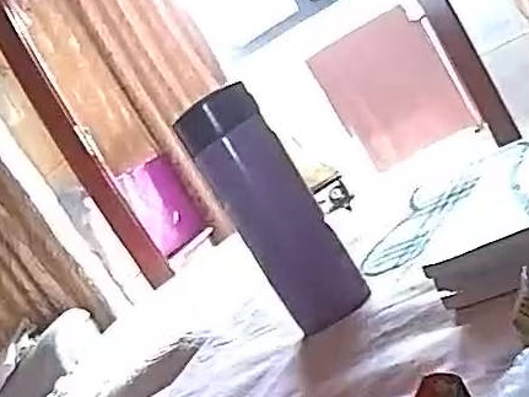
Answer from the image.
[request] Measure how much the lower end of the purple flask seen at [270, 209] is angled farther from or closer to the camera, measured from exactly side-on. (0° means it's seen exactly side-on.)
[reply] 2° farther.
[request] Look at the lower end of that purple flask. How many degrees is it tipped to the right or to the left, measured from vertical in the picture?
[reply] 32° right.
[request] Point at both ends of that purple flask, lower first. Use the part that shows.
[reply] [341, 321] and [202, 97]
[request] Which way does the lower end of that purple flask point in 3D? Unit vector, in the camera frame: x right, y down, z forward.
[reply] x=0.54, y=0.84, z=0.02
